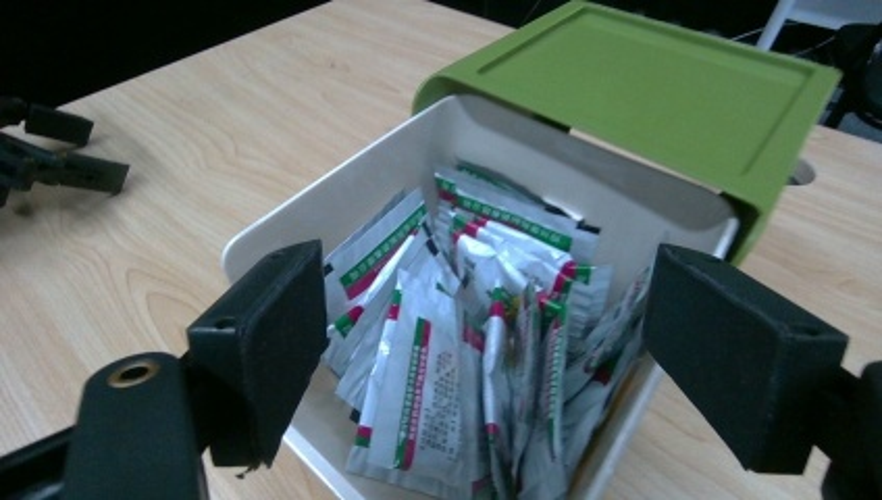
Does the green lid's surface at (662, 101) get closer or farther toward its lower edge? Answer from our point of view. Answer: closer
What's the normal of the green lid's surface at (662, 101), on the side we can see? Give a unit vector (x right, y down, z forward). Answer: [0.03, -0.70, -0.72]
